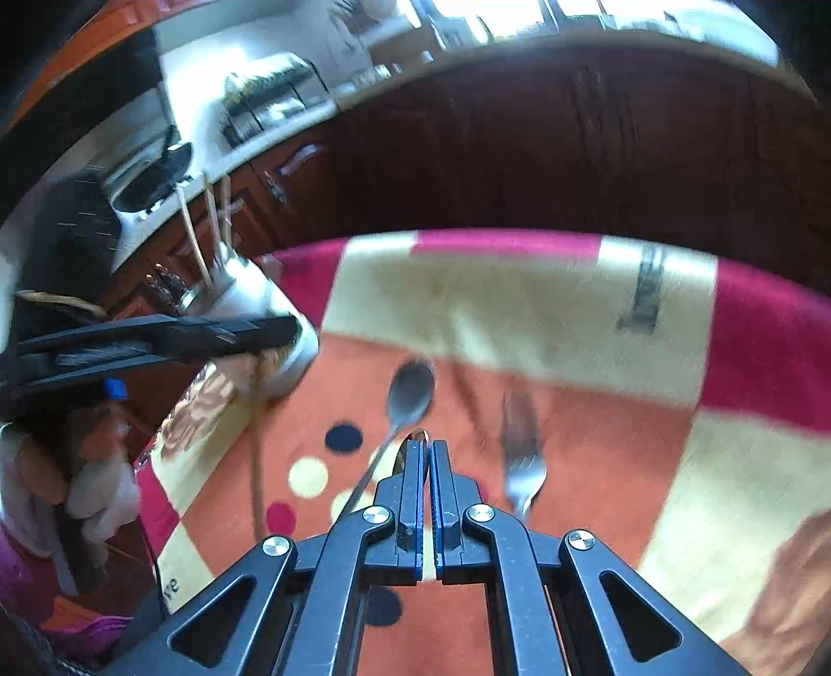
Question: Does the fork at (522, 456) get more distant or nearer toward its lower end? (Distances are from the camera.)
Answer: Nearer.

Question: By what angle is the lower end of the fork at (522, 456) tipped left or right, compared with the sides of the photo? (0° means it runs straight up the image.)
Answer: 4 degrees right.

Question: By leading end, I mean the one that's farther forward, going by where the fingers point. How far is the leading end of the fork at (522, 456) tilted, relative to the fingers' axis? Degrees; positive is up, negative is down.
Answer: 38

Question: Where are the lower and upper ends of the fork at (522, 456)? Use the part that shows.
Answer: (525, 522) and (516, 390)

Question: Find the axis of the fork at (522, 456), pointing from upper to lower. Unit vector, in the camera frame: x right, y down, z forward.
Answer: x=-0.08, y=0.73, z=-0.67

